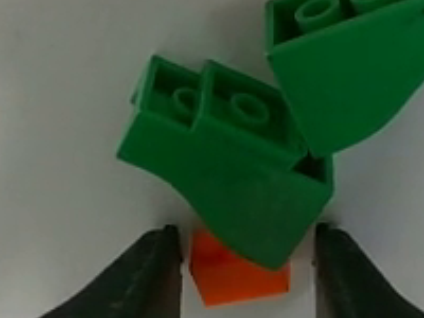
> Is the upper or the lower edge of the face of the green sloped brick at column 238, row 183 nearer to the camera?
upper
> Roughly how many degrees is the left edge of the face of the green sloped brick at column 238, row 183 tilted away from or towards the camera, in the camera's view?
5 degrees away
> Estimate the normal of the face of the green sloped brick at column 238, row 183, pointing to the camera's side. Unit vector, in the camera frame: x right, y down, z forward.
x=-0.09, y=0.61, z=-0.79
